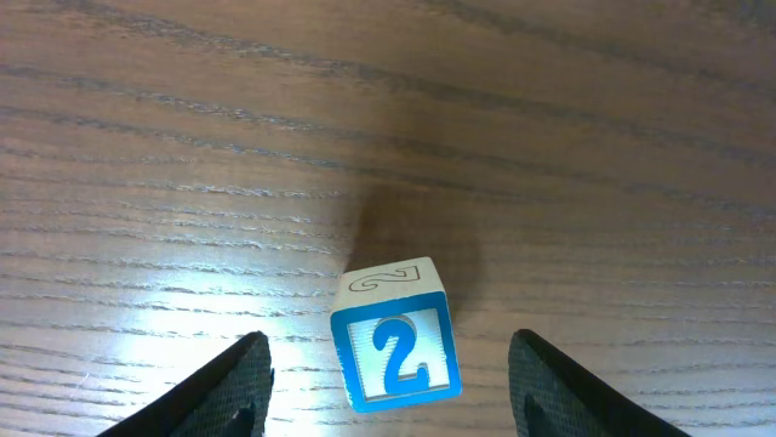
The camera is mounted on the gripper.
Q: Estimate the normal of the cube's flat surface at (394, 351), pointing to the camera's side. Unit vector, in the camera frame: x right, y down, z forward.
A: (0.00, 0.17, -0.99)
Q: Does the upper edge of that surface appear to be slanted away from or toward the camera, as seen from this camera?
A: Toward.
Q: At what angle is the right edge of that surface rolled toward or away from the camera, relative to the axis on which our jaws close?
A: 0 degrees.
